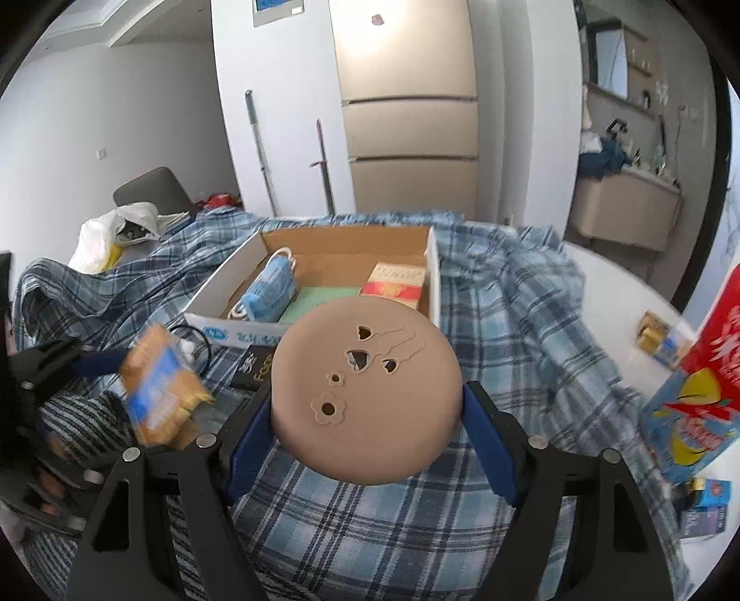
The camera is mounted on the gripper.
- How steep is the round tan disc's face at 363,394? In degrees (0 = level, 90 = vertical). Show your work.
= Normal (right, down, forward): (0.05, -0.59, -0.81)
Up: (-0.07, -0.78, -0.62)
Result: 17 degrees
